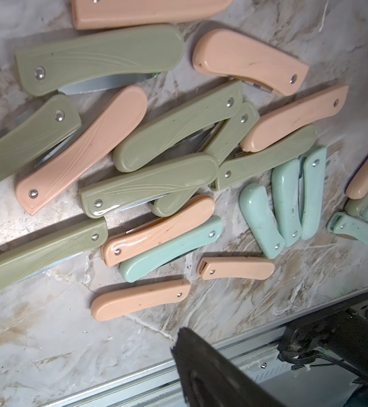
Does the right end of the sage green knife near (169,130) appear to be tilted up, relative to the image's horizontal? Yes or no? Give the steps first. Ends: right (244,87); left (113,163)
Result: Yes
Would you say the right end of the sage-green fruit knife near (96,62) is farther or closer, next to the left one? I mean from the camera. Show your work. Ends: right (184,47); left (18,75)
Axis, left to right (right, down, forward): x=0.76, y=-0.24, z=0.61
Result: Farther
